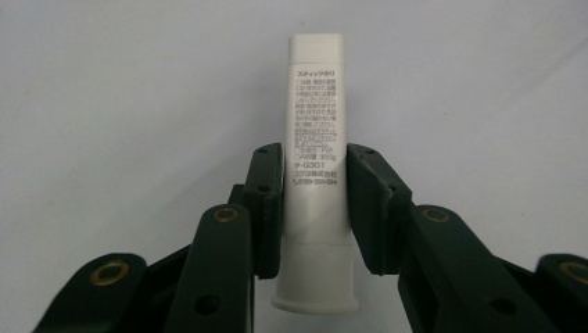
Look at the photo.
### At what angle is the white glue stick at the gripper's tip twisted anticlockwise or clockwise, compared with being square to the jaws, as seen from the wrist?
Anticlockwise by 1°

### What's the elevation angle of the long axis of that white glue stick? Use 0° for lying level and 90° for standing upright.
3°

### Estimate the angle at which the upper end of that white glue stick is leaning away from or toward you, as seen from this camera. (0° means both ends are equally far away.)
Away by 13°

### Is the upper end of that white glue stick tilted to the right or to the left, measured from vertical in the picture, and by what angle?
Left by 1°

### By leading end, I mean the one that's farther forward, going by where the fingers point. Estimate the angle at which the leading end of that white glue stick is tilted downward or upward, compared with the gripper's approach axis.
Up by 61°

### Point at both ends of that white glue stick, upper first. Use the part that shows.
313,34 and 320,313

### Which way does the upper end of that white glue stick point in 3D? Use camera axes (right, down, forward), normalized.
x=-0.01, y=-0.98, z=0.21

